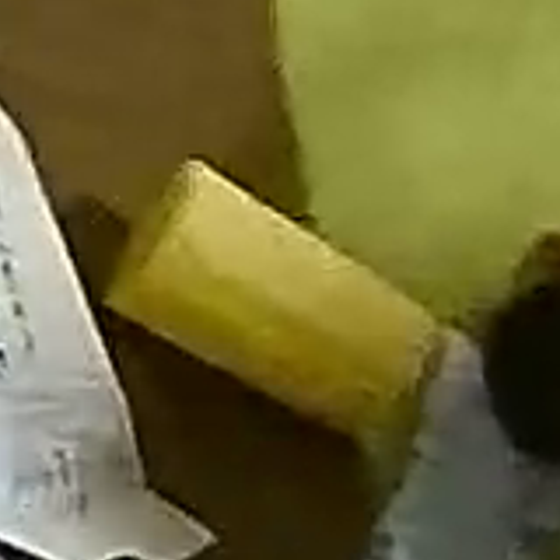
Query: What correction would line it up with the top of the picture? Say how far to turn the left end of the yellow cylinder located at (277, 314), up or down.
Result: Turn it 30° down.
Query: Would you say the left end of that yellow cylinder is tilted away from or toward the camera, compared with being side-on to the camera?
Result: Toward the camera.
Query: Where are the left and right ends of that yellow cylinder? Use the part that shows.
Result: (121, 224) and (433, 402)
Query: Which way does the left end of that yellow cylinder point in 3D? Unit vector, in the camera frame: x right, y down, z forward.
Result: [-0.80, -0.47, -0.38]
